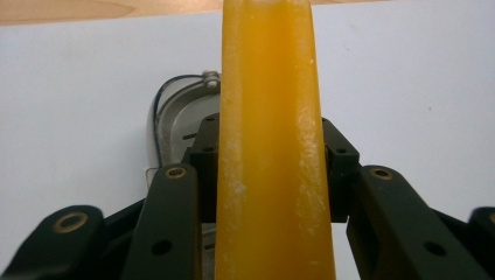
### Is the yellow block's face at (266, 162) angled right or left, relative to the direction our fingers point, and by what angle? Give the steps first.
Normal (right, down, forward): [-0.03, -0.26, -0.96]
Fingers: [0.00, -0.30, 0.95]
Result: 2 degrees left

